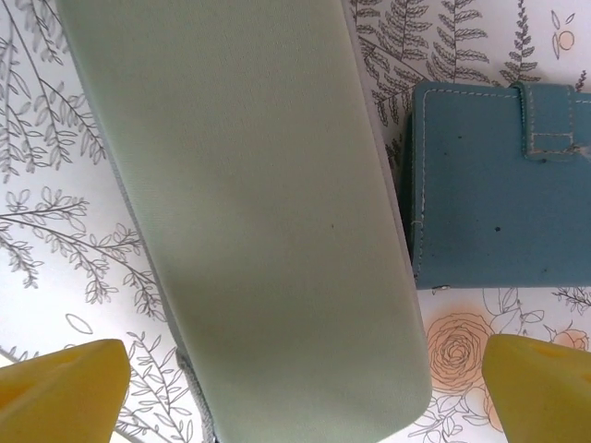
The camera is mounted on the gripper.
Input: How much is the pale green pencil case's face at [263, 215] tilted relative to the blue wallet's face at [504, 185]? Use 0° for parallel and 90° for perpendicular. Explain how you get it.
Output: Normal (right, down, forward): [0.12, 0.13, -0.98]
Other normal: [0.12, 0.09, -0.99]
Result: 2°
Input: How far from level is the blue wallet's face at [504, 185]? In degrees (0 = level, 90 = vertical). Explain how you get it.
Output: Normal (right, down, forward): [0.12, 0.09, -0.99]
Up: [0.13, 0.12, -0.98]
Result: 1°
